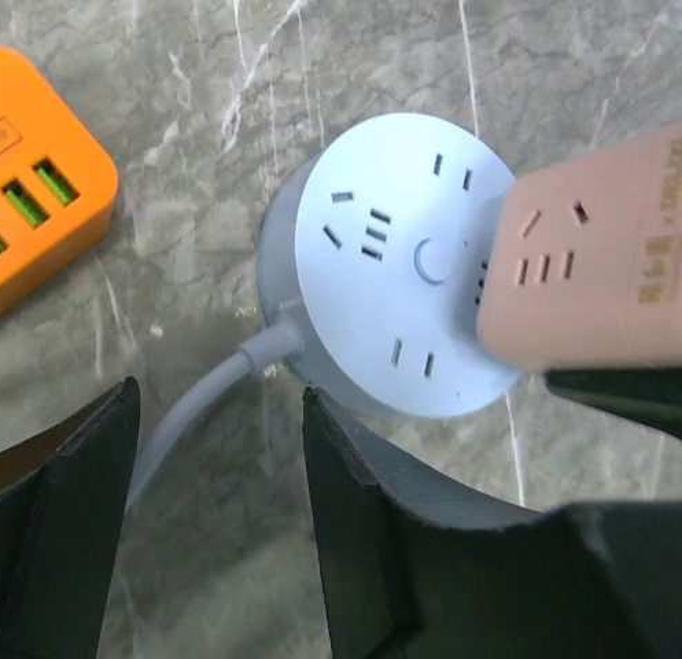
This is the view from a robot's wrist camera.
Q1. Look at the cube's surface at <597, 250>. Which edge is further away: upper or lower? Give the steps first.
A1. Normal (right, down, forward): [-0.78, -0.33, -0.53]
Result: upper

